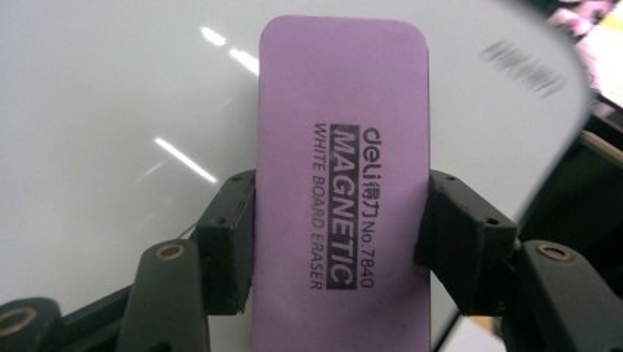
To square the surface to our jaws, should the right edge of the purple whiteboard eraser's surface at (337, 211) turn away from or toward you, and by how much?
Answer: Turn it 2° toward me
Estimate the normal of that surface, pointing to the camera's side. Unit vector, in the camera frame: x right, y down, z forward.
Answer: x=0.05, y=-0.03, z=-1.00
